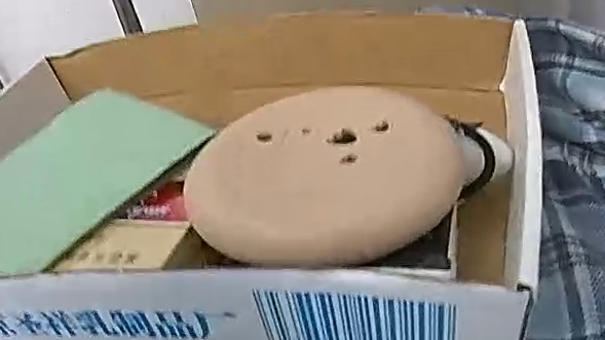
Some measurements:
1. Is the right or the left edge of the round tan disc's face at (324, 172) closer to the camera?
the right edge
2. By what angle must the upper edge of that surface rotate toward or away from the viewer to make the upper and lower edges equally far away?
turn it 52 degrees toward the viewer
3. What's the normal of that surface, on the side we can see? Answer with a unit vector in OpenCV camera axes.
x=-0.20, y=-0.77, z=-0.60
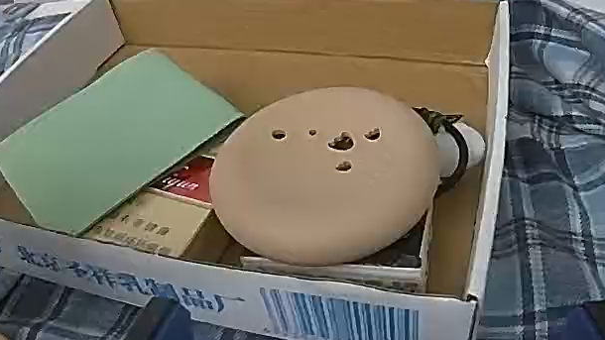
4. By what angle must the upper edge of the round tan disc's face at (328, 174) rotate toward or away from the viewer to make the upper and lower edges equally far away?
turn it 43 degrees toward the viewer
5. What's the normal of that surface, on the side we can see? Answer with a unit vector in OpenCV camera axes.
x=-0.18, y=-0.68, z=-0.71
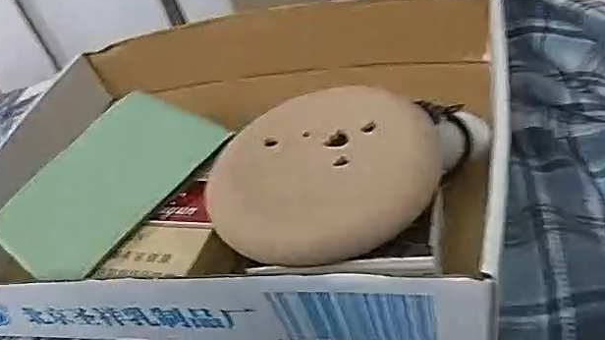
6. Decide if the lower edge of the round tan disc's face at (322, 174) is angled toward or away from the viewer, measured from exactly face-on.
toward the viewer
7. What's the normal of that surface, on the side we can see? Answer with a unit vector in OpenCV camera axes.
x=-0.29, y=-0.69, z=-0.66
